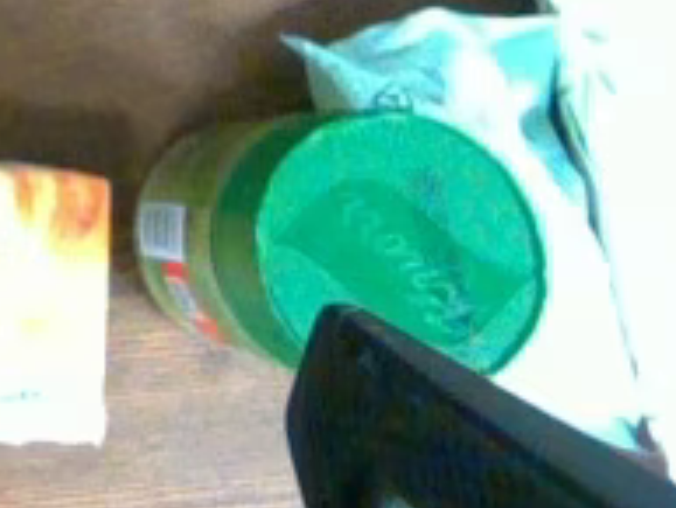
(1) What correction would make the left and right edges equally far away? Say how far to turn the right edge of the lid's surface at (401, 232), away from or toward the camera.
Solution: Turn it 29° toward the camera.
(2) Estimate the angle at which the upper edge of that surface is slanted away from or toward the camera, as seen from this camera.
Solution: 2° toward.
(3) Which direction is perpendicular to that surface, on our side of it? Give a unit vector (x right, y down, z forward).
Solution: x=0.44, y=0.04, z=-0.90
